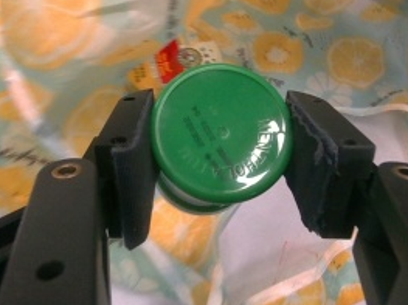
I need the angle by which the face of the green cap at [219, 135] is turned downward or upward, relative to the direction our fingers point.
35 deg upward
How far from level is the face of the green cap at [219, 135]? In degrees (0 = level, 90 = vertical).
6 deg
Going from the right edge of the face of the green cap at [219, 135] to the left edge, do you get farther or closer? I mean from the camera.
Closer
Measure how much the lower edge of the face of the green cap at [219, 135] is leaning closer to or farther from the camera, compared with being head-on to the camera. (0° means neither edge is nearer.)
20 deg closer to the camera
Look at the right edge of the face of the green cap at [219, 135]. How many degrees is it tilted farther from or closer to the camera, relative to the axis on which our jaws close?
4 deg farther from the camera
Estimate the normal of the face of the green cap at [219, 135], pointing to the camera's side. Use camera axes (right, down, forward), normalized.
(0.09, -0.29, -0.95)
